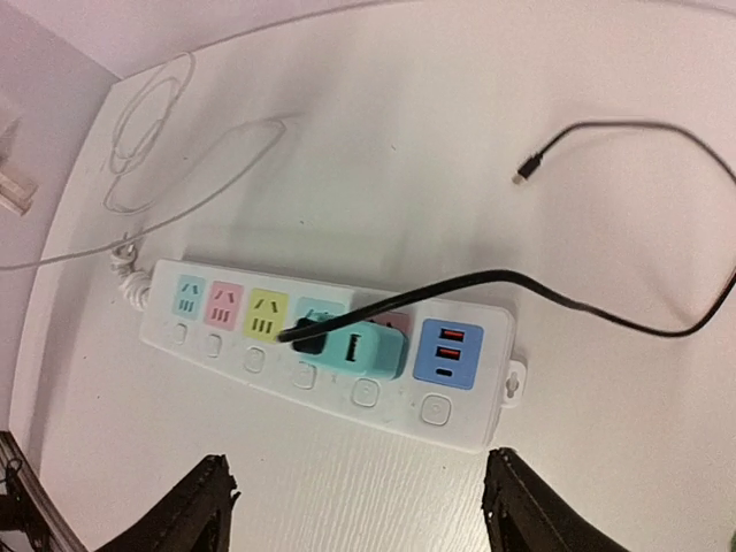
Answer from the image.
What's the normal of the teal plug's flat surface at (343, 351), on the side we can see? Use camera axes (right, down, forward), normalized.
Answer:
(-0.38, -0.13, -0.92)
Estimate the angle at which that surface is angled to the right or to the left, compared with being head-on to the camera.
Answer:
Left by 26°
